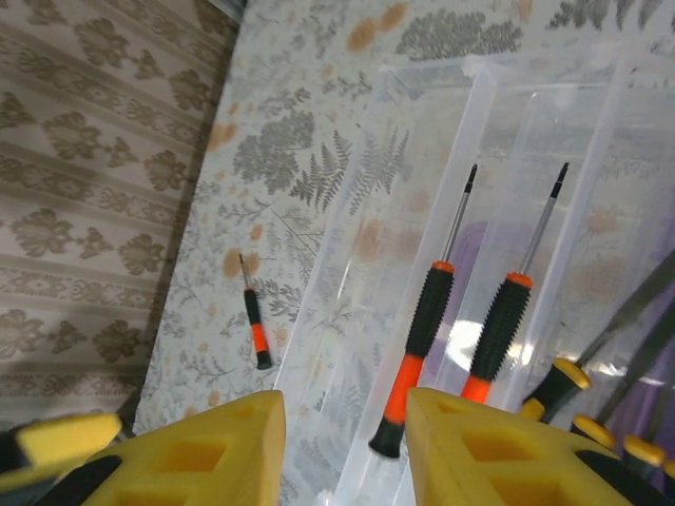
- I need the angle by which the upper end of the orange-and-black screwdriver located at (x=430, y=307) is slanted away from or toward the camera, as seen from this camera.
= 2° away from the camera
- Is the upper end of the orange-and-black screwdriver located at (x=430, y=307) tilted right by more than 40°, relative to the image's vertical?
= nope
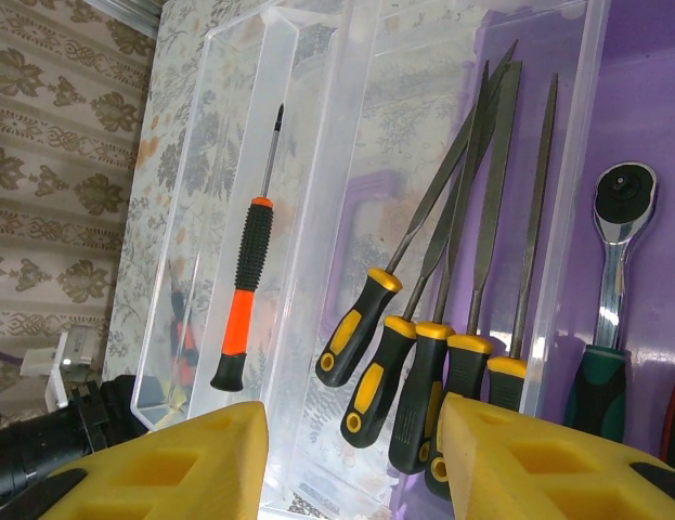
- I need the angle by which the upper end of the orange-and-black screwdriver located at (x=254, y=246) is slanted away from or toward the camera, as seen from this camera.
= 7° away from the camera
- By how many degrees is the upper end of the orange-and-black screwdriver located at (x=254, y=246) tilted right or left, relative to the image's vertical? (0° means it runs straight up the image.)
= 11° right
